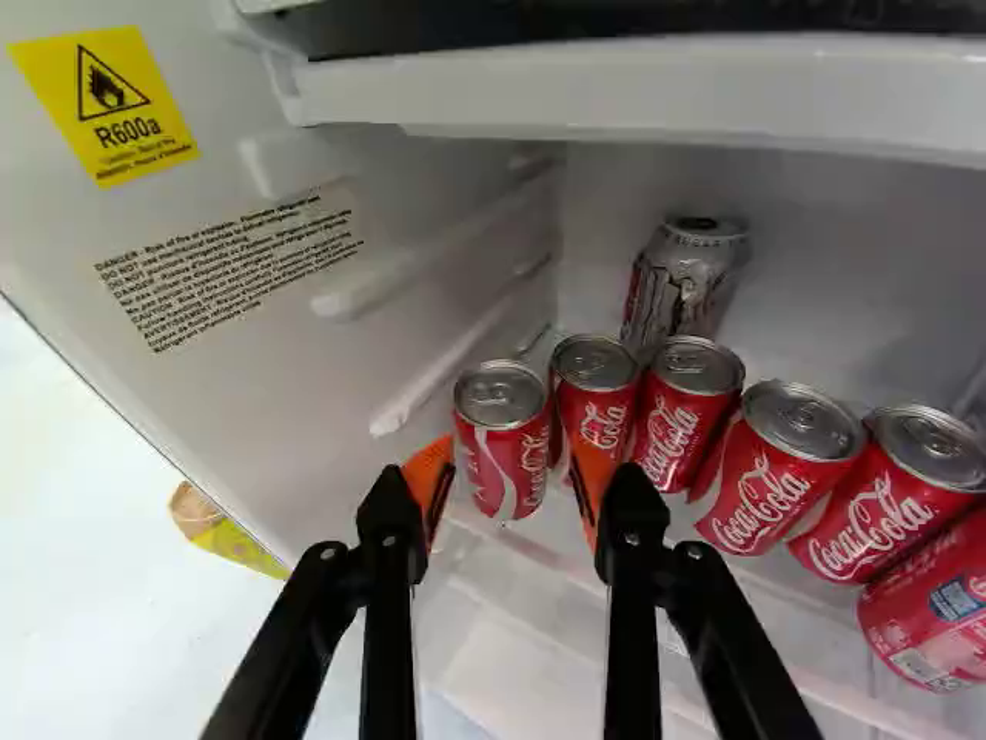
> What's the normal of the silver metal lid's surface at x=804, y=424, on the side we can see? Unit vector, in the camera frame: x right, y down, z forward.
(-0.09, -0.73, -0.68)
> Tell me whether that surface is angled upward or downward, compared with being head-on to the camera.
Up
